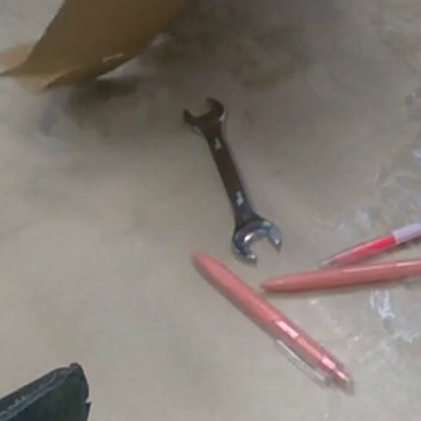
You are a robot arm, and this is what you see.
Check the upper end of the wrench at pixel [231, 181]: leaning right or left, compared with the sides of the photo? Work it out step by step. Ends: upper [200, 102]; lower [262, 259]
Result: left
